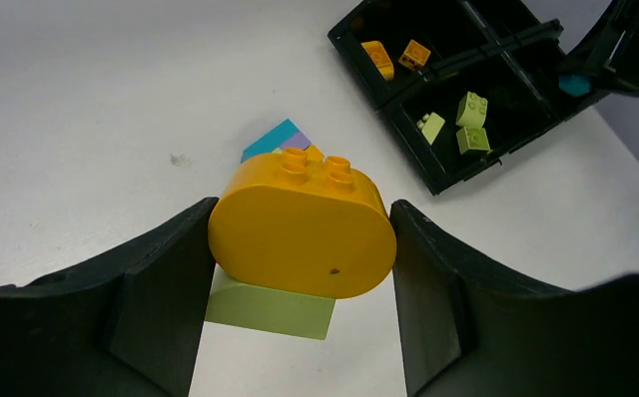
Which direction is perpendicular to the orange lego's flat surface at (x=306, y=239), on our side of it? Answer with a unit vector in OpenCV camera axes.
(-0.01, 0.46, -0.89)
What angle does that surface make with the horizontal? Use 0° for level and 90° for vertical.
50 degrees
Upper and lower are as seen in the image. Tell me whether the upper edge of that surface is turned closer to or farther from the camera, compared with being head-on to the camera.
closer
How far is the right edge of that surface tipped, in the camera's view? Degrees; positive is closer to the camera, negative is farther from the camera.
3
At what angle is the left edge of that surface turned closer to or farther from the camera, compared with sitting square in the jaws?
farther by 1 degree
